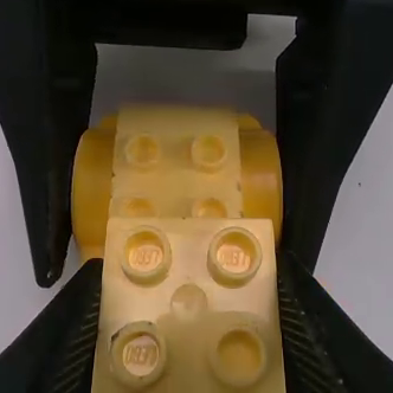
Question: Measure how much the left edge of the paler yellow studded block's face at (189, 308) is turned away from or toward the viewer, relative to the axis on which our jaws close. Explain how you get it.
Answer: Normal (right, down, forward): (0.03, -0.31, -0.95)
Line between the fingertips: (1.00, -0.01, 0.01)
Result: toward by 1°

